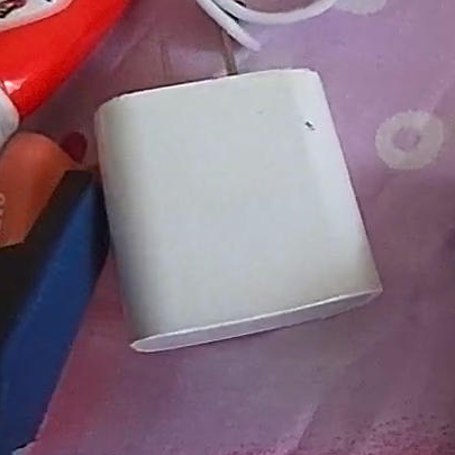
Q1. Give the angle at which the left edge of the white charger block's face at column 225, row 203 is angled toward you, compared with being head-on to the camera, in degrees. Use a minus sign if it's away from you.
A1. -4

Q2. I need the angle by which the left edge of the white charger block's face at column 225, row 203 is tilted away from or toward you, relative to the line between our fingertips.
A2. 0 degrees.

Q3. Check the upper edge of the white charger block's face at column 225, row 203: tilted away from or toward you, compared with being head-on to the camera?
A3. Away.

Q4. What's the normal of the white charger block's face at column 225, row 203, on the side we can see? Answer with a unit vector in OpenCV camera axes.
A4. [-0.07, -0.21, -0.98]

